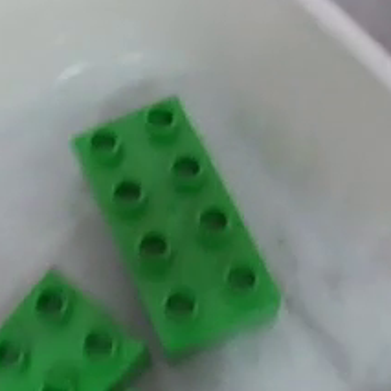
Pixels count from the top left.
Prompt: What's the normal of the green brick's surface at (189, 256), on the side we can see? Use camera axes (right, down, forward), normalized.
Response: [-0.04, -0.38, -0.92]

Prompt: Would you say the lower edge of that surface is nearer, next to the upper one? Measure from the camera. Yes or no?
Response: Yes.

